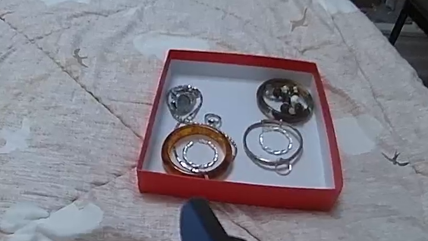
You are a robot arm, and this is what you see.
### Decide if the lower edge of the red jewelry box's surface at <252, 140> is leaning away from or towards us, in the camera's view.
Towards.

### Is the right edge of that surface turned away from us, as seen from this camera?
Yes.

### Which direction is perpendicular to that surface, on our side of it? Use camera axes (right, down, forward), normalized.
[0.09, -0.71, -0.70]

